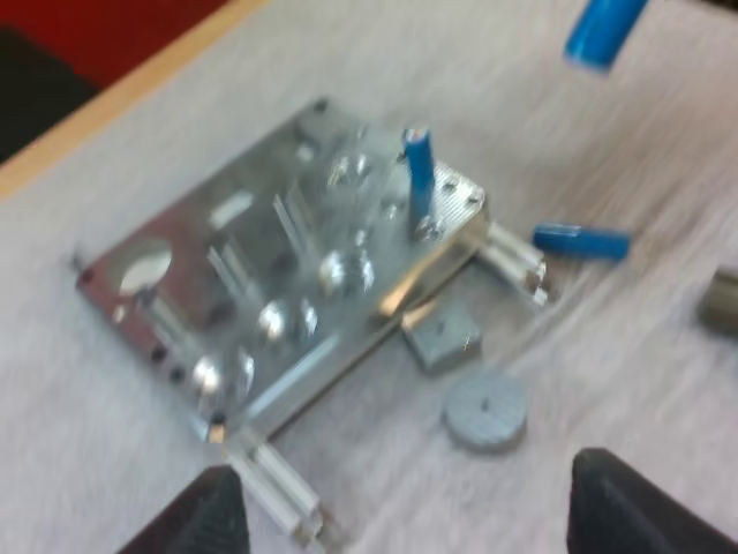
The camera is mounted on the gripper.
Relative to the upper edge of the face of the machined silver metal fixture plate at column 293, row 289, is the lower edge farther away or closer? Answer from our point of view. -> Closer
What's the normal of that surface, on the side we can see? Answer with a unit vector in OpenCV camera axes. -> [-0.17, -0.56, -0.81]
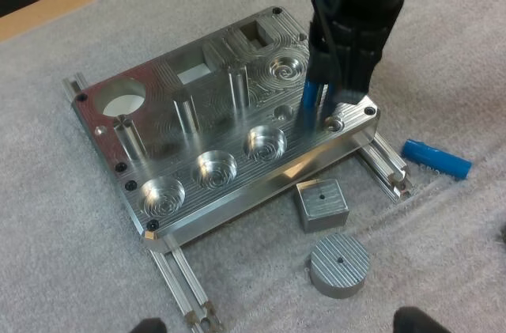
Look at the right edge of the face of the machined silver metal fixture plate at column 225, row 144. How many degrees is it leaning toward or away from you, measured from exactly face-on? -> Toward me by 6°
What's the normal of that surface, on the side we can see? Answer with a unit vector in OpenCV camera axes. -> [-0.04, -0.53, -0.84]
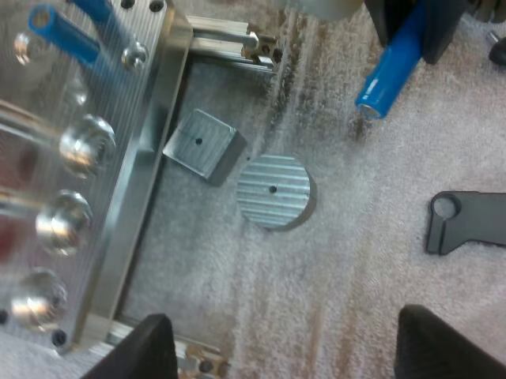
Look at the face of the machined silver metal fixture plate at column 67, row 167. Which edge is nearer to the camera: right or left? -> The right edge
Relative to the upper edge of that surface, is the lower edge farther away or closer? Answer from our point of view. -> Closer
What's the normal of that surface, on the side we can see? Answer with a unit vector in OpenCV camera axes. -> [-0.25, -0.17, -0.95]
